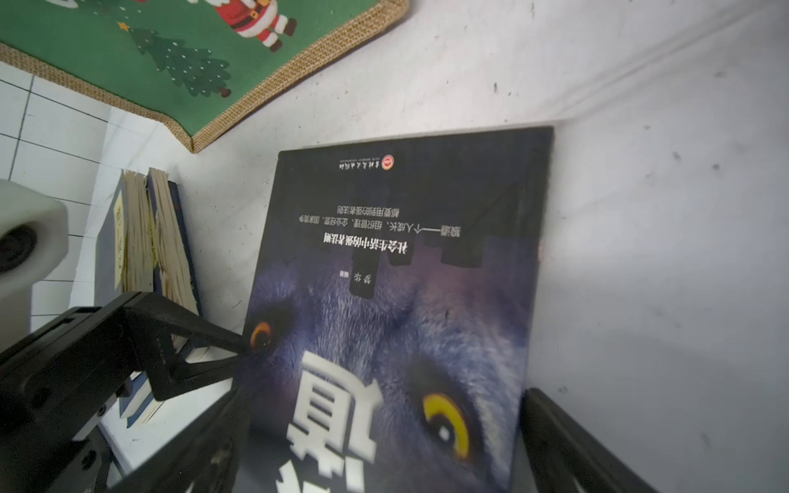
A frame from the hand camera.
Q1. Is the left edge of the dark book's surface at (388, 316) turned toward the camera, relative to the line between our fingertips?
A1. Nope.

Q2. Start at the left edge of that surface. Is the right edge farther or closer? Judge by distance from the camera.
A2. Closer.

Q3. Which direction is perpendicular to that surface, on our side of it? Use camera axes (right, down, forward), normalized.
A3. [-0.49, -0.19, -0.85]

